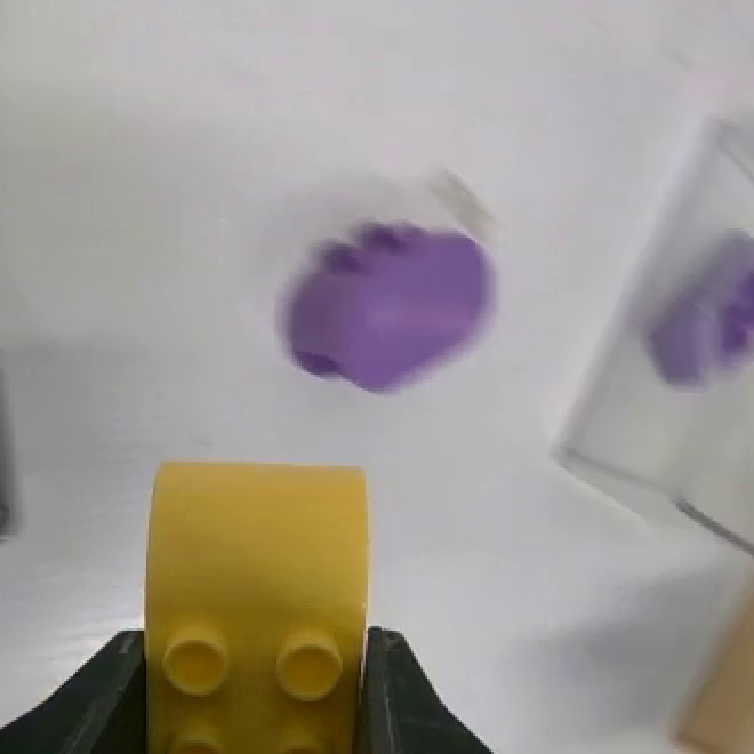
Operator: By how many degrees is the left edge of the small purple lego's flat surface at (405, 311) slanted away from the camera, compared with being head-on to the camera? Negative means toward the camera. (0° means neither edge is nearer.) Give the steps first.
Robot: Normal (right, down, forward): (0.57, 0.15, -0.81)
Result: -36
